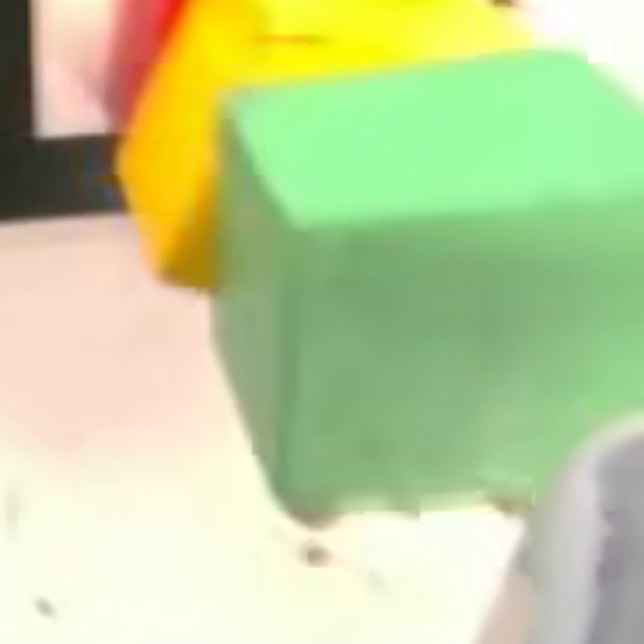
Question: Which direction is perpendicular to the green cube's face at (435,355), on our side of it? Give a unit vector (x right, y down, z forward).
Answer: x=0.26, y=0.45, z=-0.86

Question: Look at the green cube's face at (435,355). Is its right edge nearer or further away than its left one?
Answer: further away

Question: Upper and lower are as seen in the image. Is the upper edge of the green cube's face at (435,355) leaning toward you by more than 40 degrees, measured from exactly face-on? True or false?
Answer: false

